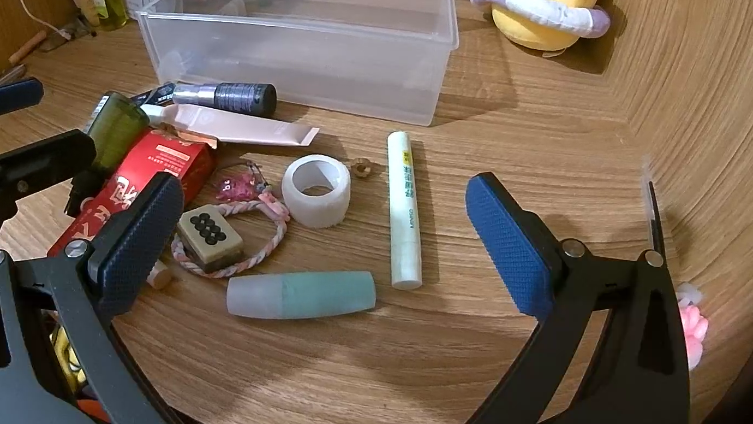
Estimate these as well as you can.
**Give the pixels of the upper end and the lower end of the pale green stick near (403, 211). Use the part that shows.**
(397, 131) and (407, 290)

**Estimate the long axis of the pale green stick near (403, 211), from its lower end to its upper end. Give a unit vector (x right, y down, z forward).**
x=-0.02, y=-0.86, z=0.51

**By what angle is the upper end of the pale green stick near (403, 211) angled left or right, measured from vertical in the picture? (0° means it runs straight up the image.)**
4 degrees left

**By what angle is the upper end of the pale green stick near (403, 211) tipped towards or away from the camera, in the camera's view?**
33 degrees away

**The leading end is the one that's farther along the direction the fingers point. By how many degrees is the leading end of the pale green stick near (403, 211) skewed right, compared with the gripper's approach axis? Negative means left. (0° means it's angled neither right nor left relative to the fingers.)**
6

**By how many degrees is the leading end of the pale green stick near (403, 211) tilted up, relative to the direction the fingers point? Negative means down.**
22

